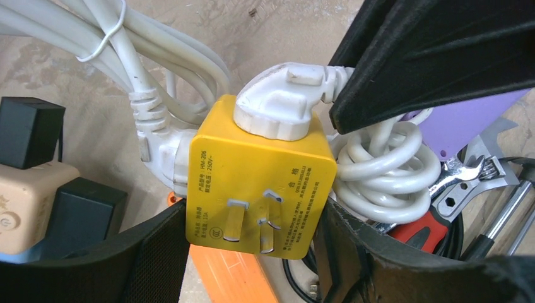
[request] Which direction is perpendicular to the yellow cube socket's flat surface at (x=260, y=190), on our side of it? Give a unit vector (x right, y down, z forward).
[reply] (-0.02, 0.45, -0.89)
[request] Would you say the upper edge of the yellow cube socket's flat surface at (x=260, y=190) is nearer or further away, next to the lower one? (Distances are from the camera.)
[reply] Nearer.
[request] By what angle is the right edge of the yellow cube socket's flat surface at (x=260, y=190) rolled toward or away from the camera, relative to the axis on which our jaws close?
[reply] Toward by 1°.
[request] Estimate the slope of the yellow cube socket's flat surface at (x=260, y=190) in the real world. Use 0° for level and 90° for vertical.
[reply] 34°.
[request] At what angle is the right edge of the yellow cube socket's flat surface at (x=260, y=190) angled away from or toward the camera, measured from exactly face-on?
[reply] Toward by 3°.
